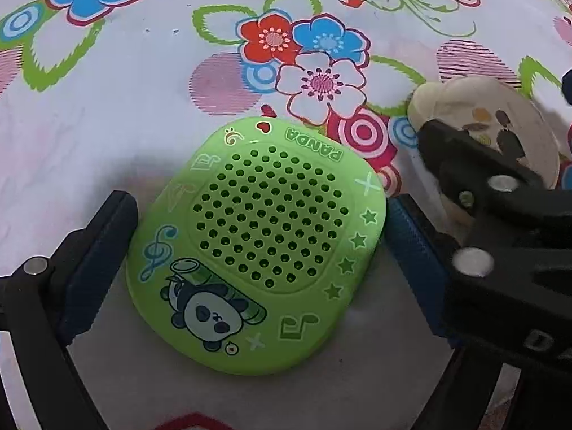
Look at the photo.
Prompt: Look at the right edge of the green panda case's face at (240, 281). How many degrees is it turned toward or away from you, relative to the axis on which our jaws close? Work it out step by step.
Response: Normal (right, down, forward): [0.05, -0.39, -0.92]
Line between the fingertips: [1.00, -0.01, 0.09]
Result: 2 deg toward

